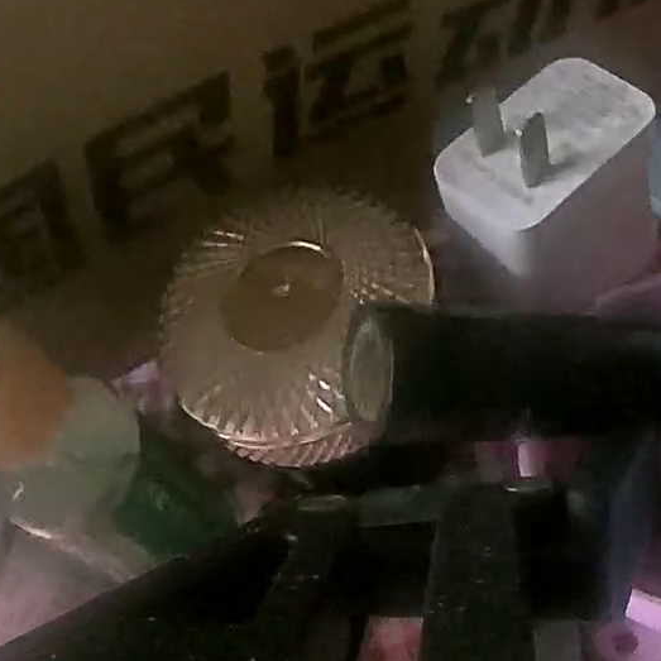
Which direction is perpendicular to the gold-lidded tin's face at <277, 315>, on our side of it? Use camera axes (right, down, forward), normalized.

x=-0.26, y=-0.45, z=-0.85

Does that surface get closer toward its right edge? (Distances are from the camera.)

Yes.

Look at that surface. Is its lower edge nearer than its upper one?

Yes.

